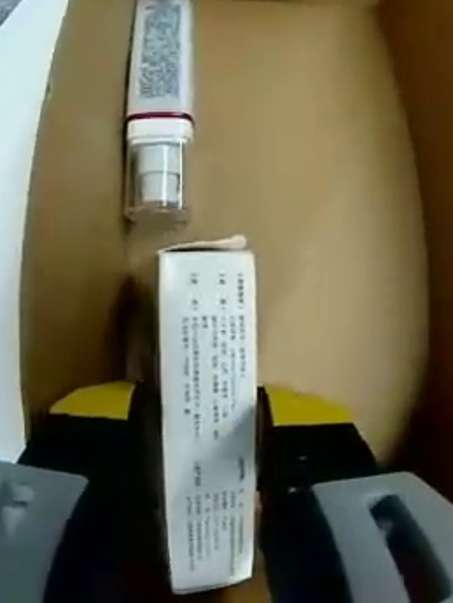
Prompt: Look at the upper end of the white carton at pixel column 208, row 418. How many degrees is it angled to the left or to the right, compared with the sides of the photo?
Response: 1 degree left

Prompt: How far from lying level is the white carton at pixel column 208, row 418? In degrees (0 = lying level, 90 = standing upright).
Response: 3 degrees

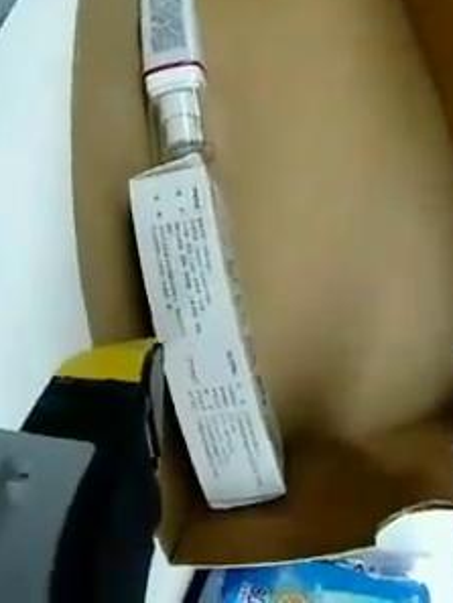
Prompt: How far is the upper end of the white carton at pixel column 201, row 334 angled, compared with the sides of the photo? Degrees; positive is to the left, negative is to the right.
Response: 14

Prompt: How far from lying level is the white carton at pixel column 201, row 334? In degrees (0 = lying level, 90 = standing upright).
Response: 1 degree

